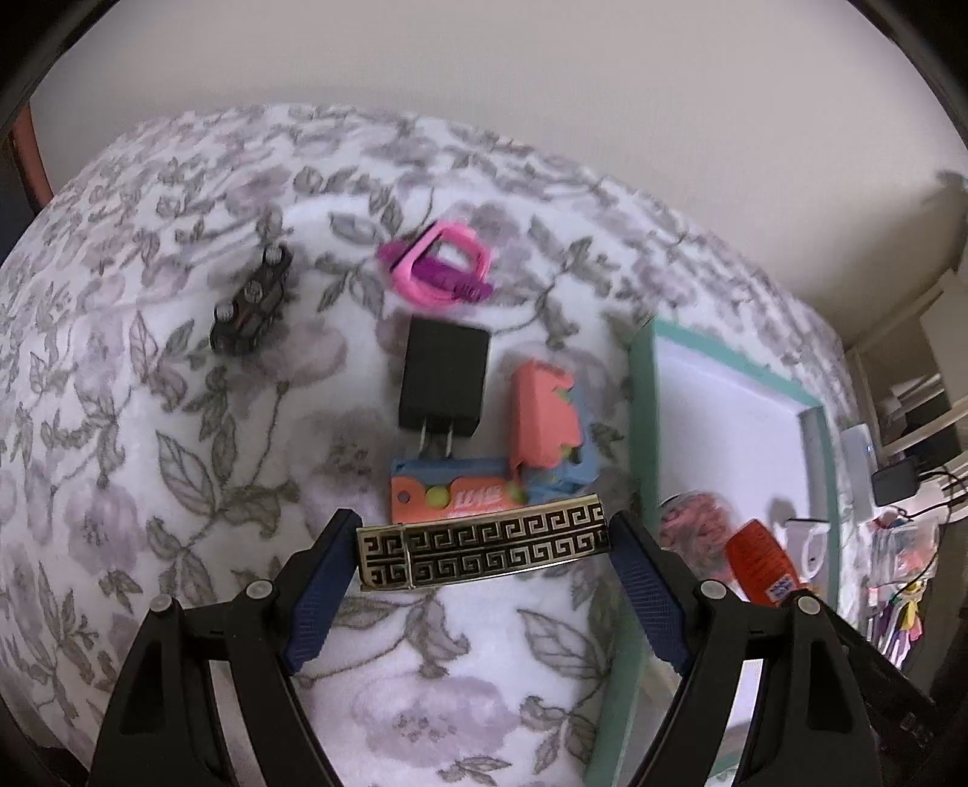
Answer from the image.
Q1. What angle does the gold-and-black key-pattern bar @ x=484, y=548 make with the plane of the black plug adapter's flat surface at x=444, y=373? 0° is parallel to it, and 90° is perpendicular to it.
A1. 4°.

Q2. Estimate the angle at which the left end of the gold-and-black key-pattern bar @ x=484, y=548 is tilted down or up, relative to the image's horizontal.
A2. 9° down.

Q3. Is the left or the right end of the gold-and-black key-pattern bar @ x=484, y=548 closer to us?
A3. Left.

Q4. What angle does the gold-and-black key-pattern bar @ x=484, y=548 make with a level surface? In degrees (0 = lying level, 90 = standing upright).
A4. 4°.

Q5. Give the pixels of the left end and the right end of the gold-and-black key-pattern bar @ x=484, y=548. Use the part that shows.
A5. x=357, y=564 and x=609, y=522

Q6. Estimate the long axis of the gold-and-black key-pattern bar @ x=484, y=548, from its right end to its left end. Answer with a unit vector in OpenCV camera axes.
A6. x=-0.98, y=0.09, z=-0.20

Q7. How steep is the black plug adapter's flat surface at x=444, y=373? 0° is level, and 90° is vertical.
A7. 2°.

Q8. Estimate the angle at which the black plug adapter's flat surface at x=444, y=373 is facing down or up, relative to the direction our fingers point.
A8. 35° up.

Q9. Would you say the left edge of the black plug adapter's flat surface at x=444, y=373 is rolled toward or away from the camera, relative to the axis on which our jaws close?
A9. Toward.

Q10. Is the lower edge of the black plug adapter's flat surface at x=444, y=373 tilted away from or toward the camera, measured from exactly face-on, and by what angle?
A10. 26° toward.

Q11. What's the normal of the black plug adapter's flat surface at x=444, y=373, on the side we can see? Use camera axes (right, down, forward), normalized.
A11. x=0.22, y=-0.38, z=-0.90

